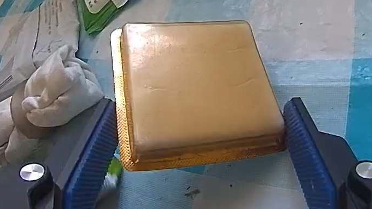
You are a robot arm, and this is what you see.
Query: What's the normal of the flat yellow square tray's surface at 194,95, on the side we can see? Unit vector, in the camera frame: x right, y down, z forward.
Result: [0.07, -0.47, -0.88]
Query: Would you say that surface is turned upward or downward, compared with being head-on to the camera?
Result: upward
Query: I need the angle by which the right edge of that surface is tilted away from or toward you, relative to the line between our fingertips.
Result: 6° away from me
